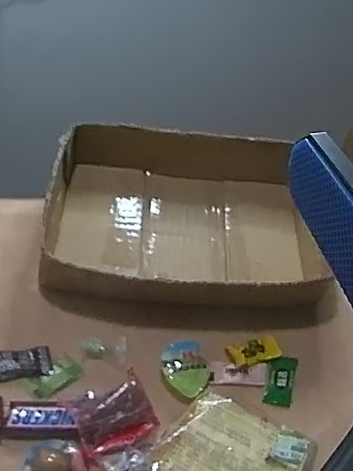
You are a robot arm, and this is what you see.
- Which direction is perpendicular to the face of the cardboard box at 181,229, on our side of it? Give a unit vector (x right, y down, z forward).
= x=0.19, y=-0.57, z=-0.80
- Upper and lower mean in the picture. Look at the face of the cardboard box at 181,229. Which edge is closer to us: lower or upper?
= lower
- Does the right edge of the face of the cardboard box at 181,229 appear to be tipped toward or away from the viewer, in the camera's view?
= away
